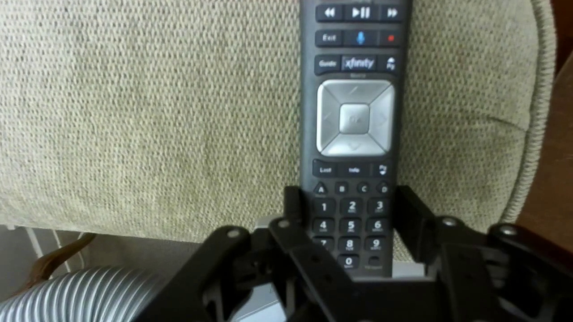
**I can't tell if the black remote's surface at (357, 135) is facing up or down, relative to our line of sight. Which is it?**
down

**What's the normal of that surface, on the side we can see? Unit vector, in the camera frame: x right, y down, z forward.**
x=-0.03, y=0.24, z=-0.97

